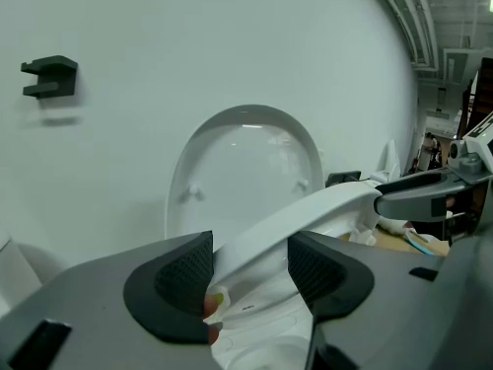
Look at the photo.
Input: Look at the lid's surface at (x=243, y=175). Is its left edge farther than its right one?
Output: no
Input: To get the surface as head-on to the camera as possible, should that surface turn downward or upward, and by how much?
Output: turn it 11 deg up
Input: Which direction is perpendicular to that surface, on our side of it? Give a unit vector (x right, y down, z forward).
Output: (0.36, 0.24, -0.90)
